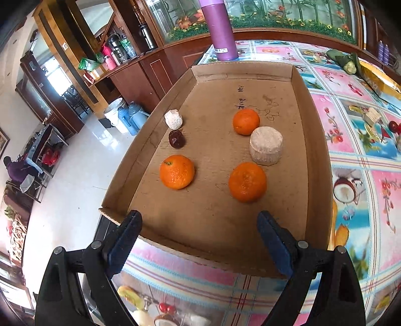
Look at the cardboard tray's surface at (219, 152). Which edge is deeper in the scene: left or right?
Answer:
Left.
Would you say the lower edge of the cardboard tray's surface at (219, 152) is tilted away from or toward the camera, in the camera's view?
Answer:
Toward.
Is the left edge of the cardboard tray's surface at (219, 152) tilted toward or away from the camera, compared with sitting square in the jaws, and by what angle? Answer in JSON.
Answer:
{"direction": "away", "degrees": 17}
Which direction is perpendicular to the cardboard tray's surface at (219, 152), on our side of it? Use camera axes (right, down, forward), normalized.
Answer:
(-0.27, -0.54, -0.79)
